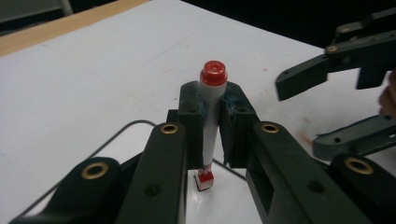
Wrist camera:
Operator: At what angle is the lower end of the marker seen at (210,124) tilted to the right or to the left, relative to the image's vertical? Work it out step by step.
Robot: Ends: lower (206,190); upper (214,60)
Result: 4° left
